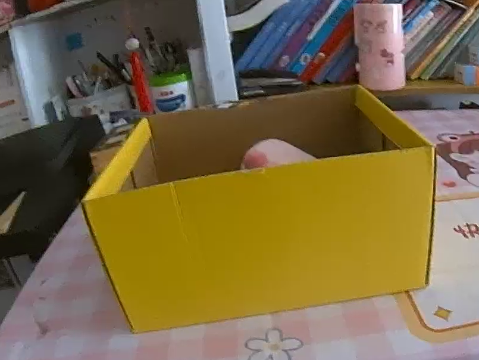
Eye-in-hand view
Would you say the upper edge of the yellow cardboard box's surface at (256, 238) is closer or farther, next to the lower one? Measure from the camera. Closer
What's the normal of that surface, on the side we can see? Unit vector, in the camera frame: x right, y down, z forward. (0.01, 0.40, -0.92)
